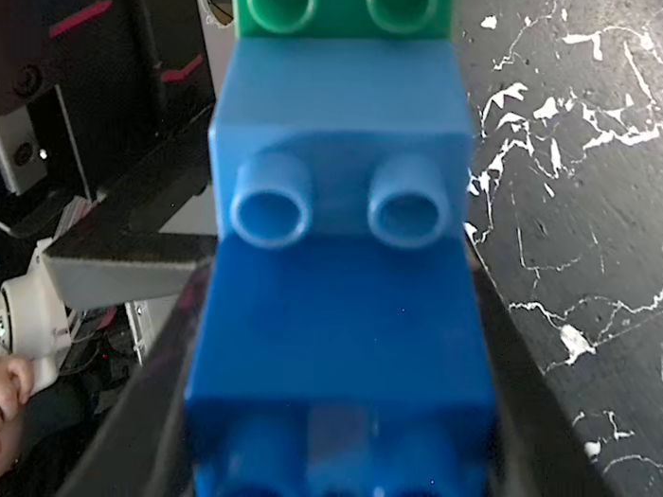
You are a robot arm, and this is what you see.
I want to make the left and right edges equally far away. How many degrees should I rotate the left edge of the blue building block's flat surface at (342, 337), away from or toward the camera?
Turn it 1° toward the camera.
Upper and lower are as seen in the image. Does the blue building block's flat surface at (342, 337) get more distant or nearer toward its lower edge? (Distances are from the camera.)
Nearer.
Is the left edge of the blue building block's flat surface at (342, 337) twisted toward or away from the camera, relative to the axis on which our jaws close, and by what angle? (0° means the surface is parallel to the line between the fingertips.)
1° away.
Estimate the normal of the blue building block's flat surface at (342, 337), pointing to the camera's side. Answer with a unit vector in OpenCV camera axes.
[-0.02, -0.62, -0.78]
